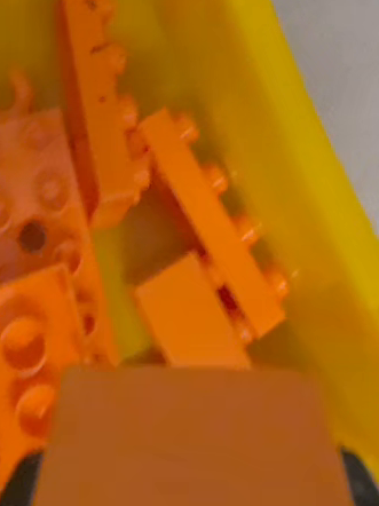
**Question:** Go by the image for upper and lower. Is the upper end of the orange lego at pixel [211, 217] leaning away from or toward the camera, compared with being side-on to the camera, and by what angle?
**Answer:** 5 degrees toward.

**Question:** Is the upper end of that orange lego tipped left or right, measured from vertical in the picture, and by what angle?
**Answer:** 30 degrees left.

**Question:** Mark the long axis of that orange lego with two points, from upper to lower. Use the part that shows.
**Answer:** [151, 113] and [275, 327]

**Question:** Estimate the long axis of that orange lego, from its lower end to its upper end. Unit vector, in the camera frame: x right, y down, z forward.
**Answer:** x=-0.53, y=-0.84, z=-0.11

